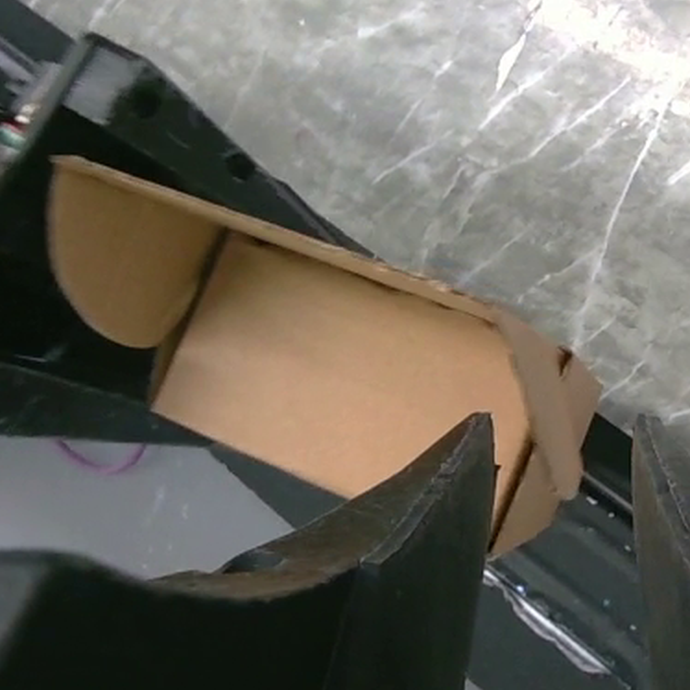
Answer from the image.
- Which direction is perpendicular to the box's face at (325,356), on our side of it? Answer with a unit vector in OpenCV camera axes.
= (-0.43, -0.16, -0.89)
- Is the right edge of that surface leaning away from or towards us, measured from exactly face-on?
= Towards us
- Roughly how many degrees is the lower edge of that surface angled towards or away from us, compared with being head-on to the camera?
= 9 degrees towards us
